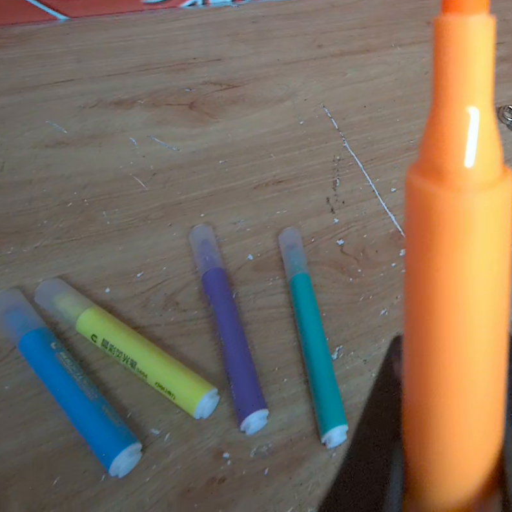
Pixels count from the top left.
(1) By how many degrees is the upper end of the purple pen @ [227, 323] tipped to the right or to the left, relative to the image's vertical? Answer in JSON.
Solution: {"direction": "left", "degrees": 16}
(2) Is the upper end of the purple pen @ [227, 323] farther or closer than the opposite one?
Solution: Farther
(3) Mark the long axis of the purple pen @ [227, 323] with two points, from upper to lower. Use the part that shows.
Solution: [199, 224] and [259, 430]
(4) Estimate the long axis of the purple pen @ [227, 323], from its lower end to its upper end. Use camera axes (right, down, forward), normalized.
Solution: x=-0.33, y=-0.78, z=0.53
